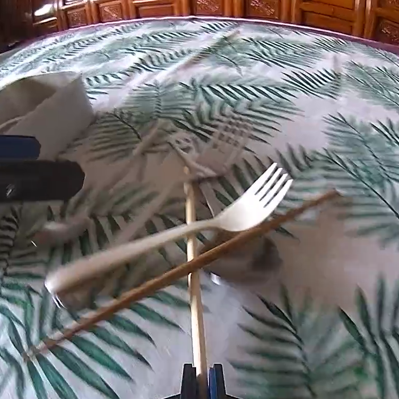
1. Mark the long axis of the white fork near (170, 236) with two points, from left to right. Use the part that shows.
(45, 286) and (297, 194)
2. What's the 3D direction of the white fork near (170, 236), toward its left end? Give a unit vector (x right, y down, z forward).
(-0.94, 0.31, -0.16)
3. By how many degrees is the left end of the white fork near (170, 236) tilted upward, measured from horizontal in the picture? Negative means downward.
-20
